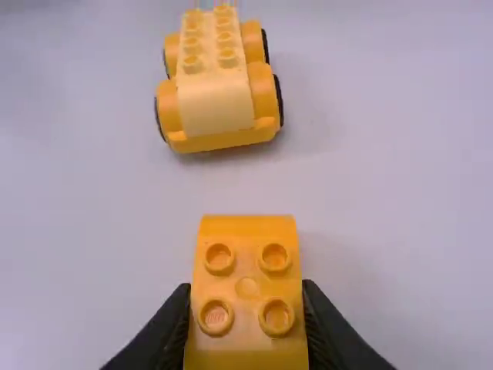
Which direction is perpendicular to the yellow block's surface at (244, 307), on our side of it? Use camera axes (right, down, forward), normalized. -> (-0.05, -0.55, -0.84)
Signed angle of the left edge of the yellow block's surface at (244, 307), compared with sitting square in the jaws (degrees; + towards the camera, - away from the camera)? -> -2
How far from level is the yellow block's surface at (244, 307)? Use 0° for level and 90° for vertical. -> 5°
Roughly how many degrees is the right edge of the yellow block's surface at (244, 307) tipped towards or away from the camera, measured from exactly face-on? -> 3° towards
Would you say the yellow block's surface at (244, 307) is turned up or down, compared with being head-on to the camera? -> Up
